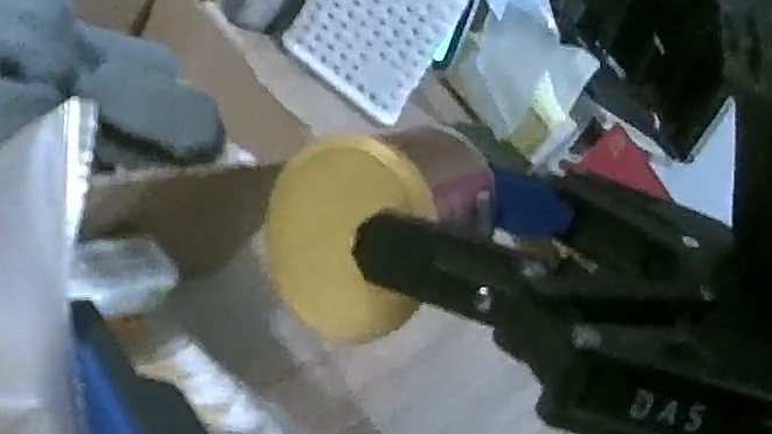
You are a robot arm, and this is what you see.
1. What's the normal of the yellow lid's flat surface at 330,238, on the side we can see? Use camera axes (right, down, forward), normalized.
(-0.28, 0.13, -0.95)
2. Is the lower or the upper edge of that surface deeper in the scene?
Lower
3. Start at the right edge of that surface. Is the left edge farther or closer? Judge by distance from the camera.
Farther
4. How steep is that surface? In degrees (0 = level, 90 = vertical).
82 degrees
